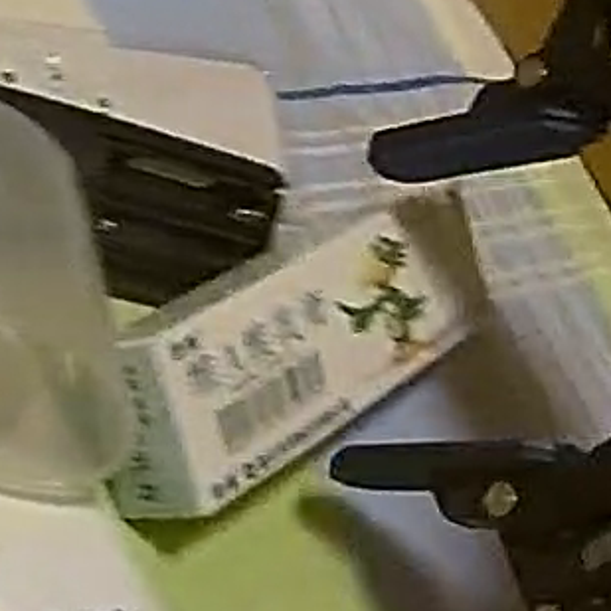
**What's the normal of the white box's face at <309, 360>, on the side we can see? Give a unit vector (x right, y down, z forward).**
x=0.76, y=-0.12, z=-0.64

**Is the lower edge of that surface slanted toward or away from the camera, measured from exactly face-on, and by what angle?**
Toward by 8 degrees

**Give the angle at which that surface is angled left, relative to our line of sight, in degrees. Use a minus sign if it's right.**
-50

